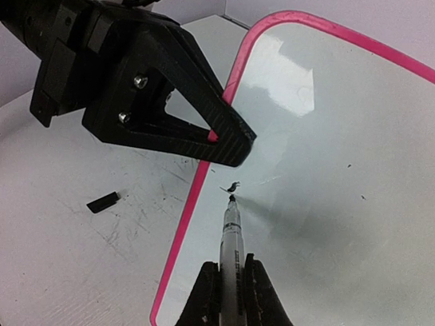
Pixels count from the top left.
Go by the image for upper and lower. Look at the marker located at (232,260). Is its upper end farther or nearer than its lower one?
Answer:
Farther.
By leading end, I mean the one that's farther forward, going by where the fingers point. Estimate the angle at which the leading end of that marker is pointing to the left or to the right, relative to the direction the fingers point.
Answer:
Right by 1 degree.
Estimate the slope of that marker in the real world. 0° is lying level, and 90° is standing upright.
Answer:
31 degrees.
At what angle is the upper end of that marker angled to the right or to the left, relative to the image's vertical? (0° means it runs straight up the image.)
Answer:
0 degrees.
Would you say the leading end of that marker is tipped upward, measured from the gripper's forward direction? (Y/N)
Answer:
N
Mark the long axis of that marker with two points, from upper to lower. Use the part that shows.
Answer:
(232,195) and (232,325)
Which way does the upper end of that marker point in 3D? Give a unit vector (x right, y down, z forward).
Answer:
x=0.05, y=-0.37, z=0.93
